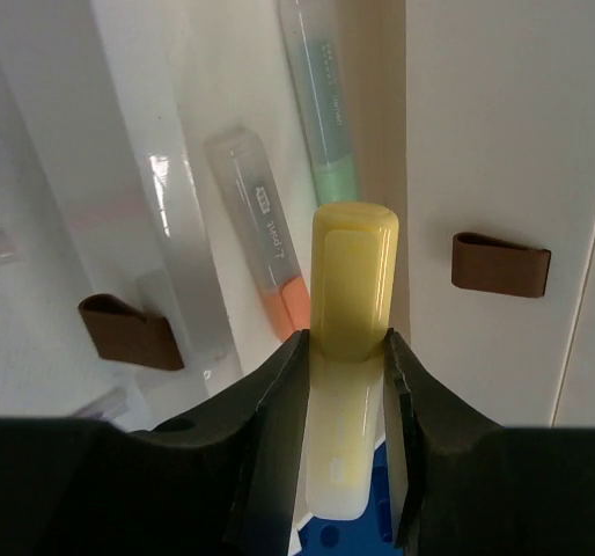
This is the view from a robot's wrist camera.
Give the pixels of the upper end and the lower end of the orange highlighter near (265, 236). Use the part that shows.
(231, 131) and (298, 334)
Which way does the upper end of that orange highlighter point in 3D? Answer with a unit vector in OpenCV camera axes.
[-0.25, -0.82, -0.51]
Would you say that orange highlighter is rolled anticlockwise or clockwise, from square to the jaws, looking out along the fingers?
Anticlockwise.
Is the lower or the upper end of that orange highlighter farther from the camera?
Lower.
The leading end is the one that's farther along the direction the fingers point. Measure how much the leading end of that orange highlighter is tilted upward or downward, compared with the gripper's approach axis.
Up by 73°.
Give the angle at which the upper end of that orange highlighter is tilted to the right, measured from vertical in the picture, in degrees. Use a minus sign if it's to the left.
-18
